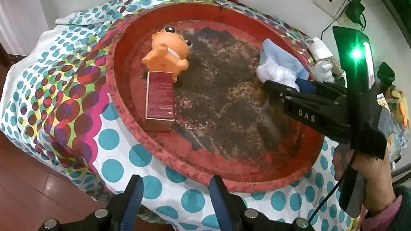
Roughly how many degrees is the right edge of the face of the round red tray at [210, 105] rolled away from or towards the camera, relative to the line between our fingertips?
Away by 7 degrees.
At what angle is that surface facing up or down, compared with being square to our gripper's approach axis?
Up by 38 degrees.
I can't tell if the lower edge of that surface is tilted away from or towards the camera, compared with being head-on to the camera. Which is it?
Towards.
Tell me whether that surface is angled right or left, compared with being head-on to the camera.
Right.
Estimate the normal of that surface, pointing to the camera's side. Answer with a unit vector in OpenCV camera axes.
[0.28, -0.47, -0.84]
